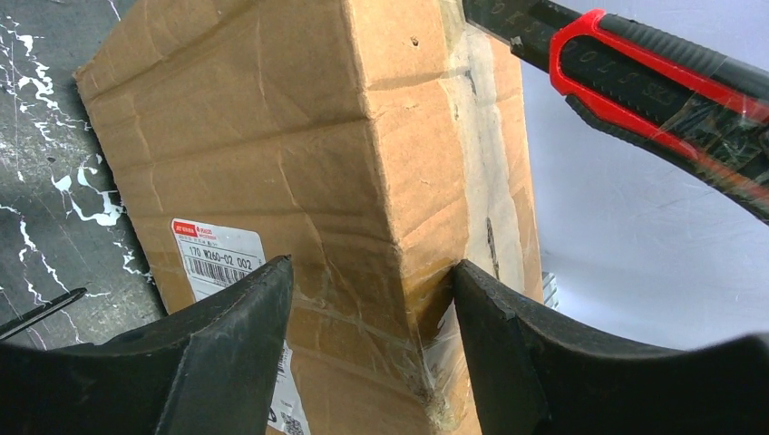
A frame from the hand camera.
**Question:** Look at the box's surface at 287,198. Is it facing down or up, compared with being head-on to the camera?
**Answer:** Down

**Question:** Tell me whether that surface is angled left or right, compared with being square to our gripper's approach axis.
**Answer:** Left

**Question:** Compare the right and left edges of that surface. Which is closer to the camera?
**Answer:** Right

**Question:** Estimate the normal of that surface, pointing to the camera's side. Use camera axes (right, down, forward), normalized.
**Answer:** [-0.59, 0.32, -0.74]

